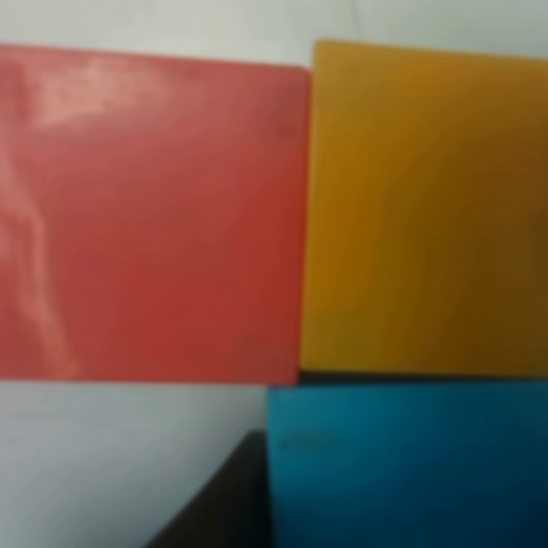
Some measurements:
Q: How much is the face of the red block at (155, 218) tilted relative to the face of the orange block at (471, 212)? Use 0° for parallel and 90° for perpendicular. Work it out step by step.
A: Normal (right, down, forward): (-0.11, 0.17, -0.98)
Other normal: (-0.09, 0.17, -0.98)
Result: 1 degree
